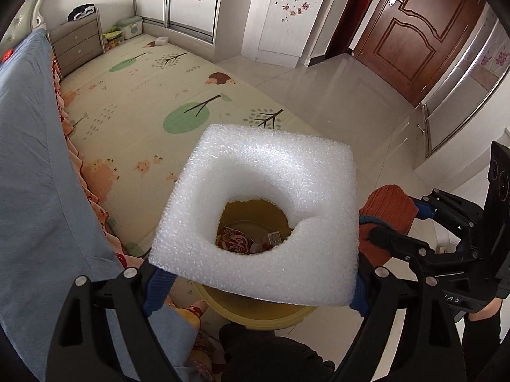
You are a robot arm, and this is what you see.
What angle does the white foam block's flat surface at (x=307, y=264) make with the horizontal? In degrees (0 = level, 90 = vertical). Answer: 14 degrees
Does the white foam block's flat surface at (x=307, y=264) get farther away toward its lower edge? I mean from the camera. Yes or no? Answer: No
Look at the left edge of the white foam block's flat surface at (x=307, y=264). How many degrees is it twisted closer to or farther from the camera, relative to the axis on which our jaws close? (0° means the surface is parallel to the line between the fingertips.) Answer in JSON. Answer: {"direction": "farther", "degrees": 1}
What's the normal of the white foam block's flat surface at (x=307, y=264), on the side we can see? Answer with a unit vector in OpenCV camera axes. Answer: [-0.01, -0.51, -0.86]
